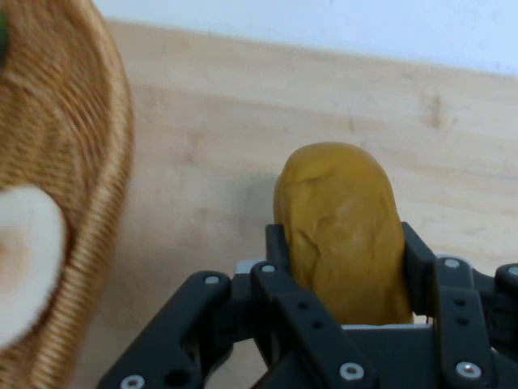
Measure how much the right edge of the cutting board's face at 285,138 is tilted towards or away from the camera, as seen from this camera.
3° away.

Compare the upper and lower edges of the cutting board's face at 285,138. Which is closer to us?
Lower.

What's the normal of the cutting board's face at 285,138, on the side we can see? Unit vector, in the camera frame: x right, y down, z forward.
x=-0.01, y=-0.33, z=-0.94

